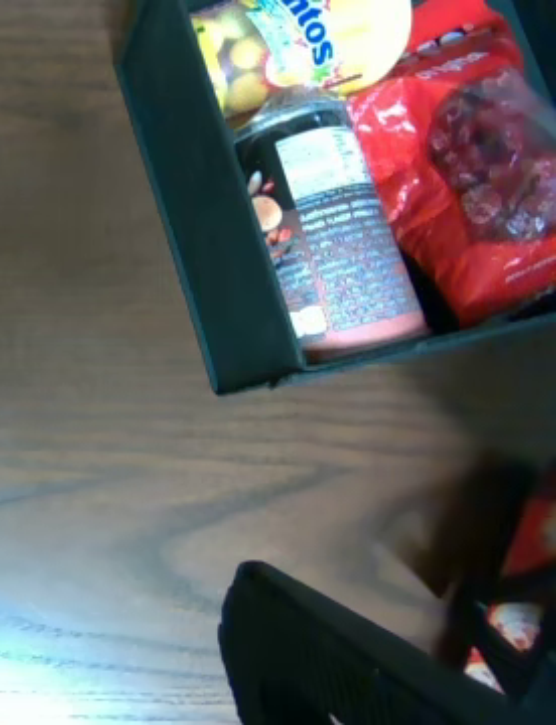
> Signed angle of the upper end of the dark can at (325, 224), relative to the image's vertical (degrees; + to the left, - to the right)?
17
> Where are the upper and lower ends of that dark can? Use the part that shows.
(285, 99) and (364, 349)
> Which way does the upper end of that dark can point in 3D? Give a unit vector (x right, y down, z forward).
(-0.25, -0.97, -0.01)
